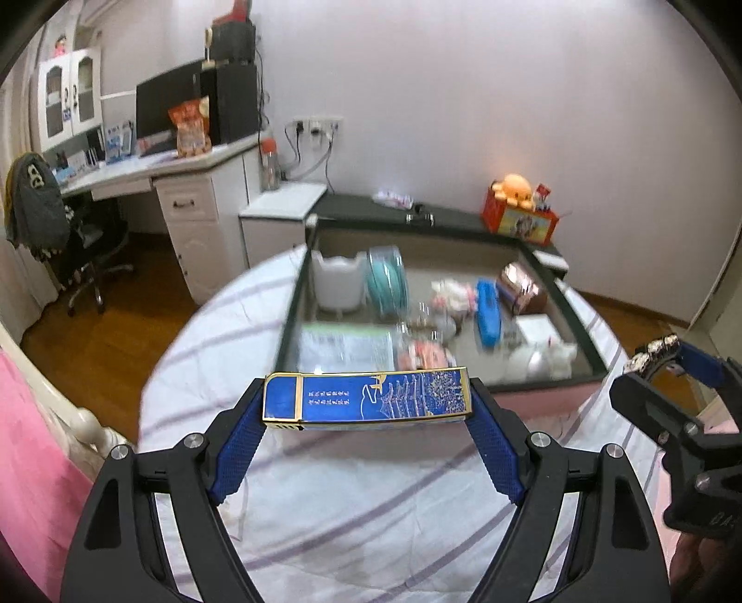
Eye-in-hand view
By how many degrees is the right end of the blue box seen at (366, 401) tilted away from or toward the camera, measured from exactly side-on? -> Away by 3 degrees
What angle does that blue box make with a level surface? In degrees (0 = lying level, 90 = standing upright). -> 5 degrees
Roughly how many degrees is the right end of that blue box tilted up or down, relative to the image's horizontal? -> Up by 4 degrees
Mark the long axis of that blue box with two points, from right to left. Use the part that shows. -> (469, 389) and (262, 405)
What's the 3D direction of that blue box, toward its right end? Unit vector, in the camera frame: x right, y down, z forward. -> (1.00, -0.06, 0.08)
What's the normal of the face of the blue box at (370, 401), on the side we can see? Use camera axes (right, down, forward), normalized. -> (0.03, -0.58, -0.81)
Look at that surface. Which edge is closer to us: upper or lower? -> Lower
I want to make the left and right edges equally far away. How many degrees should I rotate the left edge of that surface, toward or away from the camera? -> Turn it away from the camera by 2 degrees
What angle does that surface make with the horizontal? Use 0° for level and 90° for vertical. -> 13 degrees
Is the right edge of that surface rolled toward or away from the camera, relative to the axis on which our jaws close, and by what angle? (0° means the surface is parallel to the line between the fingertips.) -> 0 degrees
